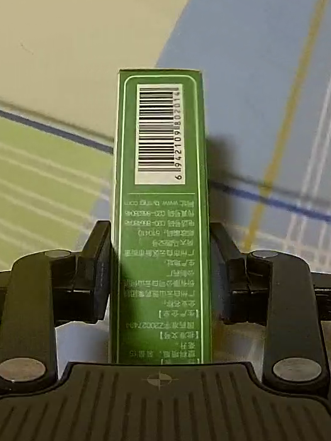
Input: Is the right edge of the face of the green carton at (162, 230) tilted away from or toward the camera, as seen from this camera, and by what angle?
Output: Toward the camera by 1°
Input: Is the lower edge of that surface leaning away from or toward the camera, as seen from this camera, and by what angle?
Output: Toward the camera by 14°
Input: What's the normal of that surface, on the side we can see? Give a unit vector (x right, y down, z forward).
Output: x=-0.01, y=-0.26, z=-0.97
